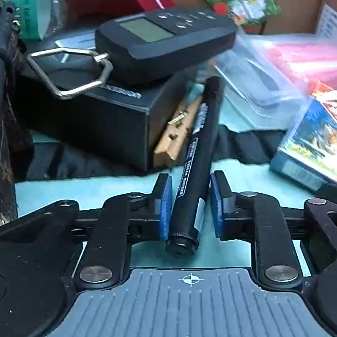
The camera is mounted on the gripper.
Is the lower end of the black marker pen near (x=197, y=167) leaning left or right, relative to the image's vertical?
Left

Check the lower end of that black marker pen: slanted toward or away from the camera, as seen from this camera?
Toward the camera

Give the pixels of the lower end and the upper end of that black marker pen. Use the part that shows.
(x=174, y=256) and (x=219, y=77)

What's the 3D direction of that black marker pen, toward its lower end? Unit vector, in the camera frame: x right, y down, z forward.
[-0.23, 0.64, -0.74]

